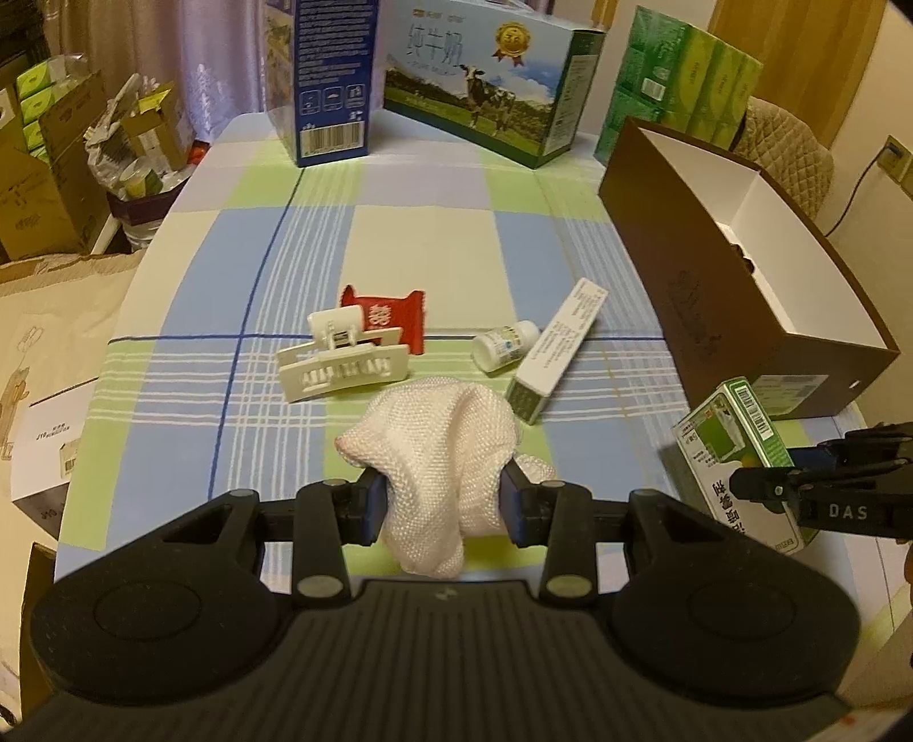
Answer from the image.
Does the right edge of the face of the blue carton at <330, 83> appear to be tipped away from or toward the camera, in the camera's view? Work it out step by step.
Normal (right, down, forward): (0.48, 0.76, -0.44)
Result: Away

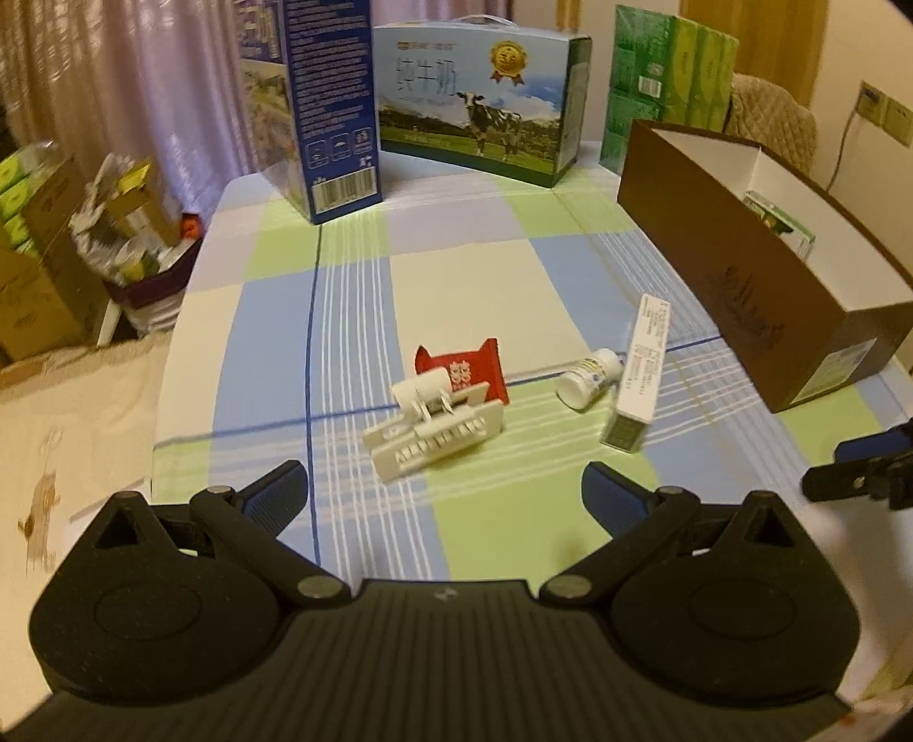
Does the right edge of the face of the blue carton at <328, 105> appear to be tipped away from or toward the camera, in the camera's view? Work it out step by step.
Normal (right, down, forward): (0.61, 0.63, -0.49)
Result: Away

